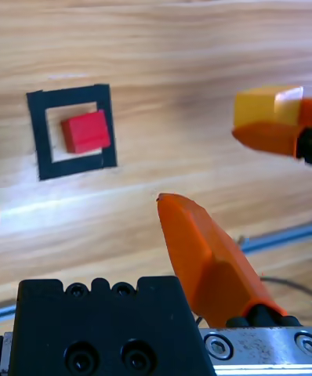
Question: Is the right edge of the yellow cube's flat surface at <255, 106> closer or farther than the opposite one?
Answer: closer

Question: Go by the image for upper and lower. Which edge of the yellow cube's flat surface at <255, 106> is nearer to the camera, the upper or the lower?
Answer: the upper edge

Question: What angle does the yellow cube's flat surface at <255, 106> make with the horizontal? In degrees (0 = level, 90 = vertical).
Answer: 81°

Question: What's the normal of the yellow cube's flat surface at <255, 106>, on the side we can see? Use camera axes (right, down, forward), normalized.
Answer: [-0.76, 0.27, -0.59]

